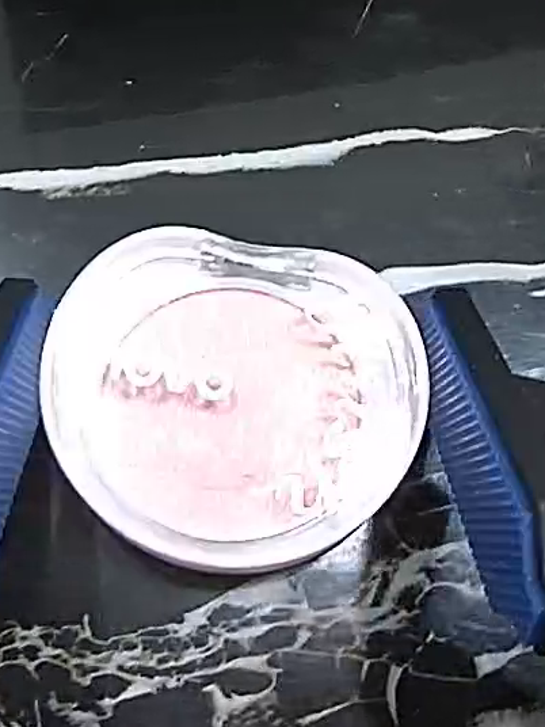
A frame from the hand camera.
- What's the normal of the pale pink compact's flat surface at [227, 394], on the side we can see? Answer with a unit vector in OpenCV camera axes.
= x=0.05, y=-0.32, z=-0.94
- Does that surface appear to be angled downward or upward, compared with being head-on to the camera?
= up
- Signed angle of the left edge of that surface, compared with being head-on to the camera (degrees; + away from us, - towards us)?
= 0
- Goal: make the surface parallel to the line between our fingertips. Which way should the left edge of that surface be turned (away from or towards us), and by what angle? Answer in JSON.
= {"turn": "towards", "degrees": 1}
